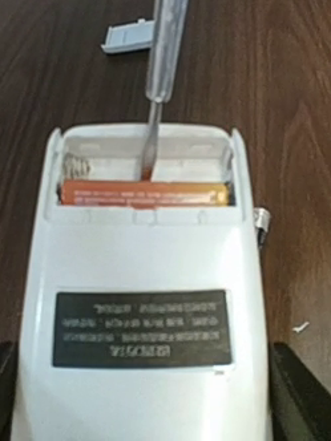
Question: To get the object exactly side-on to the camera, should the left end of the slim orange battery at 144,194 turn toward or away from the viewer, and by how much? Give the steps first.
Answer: Ends: left 61,192; right 228,194
Axis, right to left (right, down, forward): [-1.00, -0.01, -0.06]
Result: Turn it away from the viewer by 1 degree

